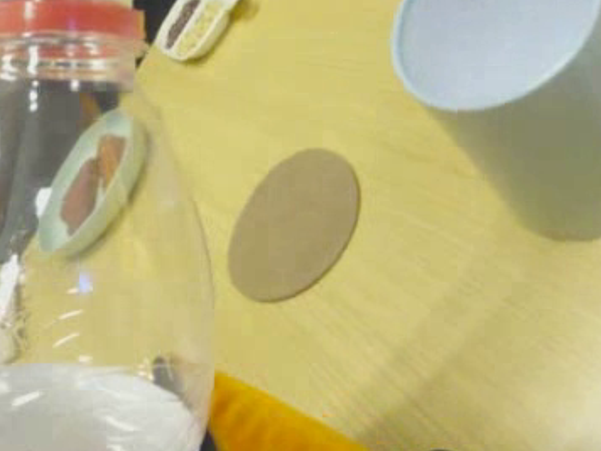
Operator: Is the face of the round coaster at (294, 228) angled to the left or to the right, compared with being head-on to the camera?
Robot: Left.
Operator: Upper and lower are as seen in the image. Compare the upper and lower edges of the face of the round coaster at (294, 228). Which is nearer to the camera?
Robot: Lower.
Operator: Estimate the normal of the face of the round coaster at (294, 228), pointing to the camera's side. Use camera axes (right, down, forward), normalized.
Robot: [-0.67, -0.45, -0.59]
